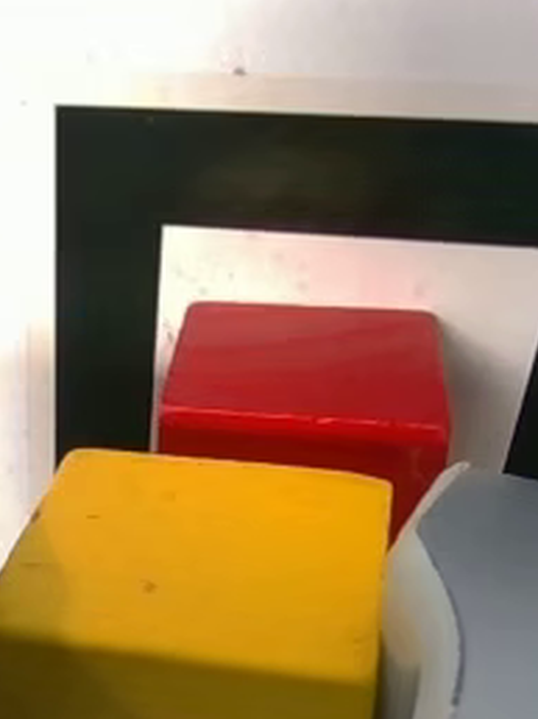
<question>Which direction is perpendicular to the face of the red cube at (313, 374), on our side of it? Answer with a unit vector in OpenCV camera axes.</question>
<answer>[0.05, -0.89, -0.46]</answer>
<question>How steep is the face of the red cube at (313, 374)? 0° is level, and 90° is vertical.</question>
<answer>88 degrees.</answer>
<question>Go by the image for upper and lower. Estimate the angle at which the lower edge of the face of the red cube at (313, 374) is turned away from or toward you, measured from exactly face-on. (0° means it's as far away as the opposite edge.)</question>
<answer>62 degrees toward me.</answer>
